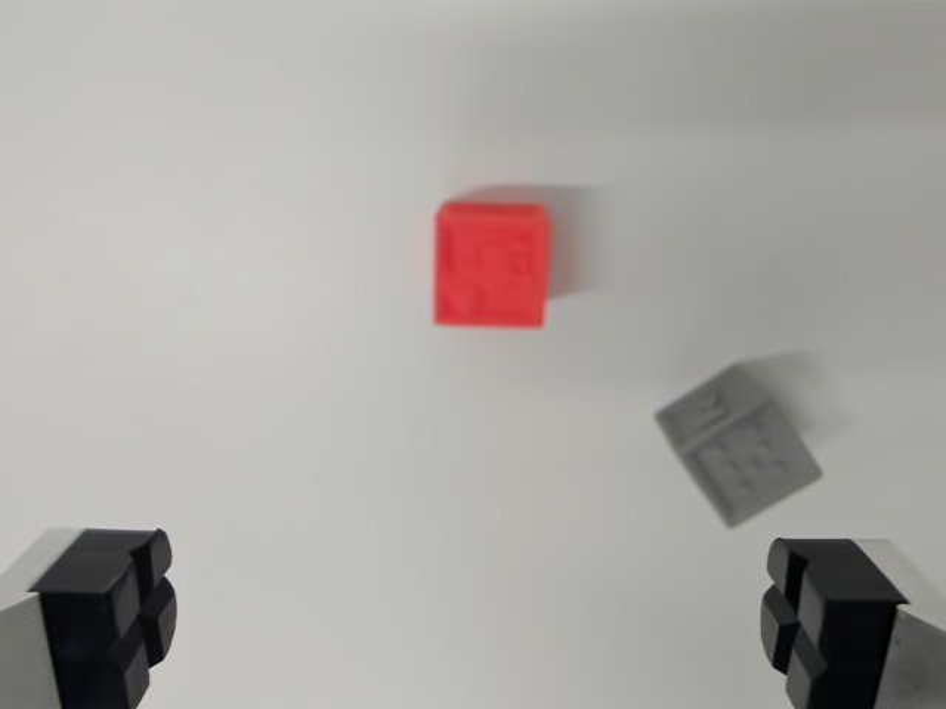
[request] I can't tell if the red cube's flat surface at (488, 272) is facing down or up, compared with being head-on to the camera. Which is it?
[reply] down
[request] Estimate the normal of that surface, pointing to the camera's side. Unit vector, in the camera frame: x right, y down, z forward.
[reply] x=-0.01, y=0.25, z=-0.97
